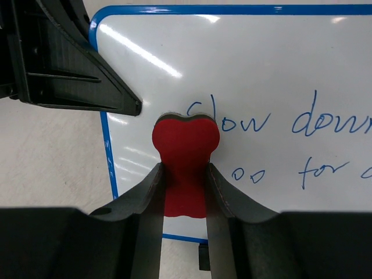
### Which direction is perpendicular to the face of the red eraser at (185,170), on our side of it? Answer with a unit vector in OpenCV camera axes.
(0.02, 0.47, -0.88)

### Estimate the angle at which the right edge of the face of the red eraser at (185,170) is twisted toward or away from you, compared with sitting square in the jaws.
Away from me by 1 degree.

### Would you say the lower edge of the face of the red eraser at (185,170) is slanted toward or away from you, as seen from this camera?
Away from me.

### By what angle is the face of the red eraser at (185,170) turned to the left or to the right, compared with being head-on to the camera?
To the right by 1 degree.

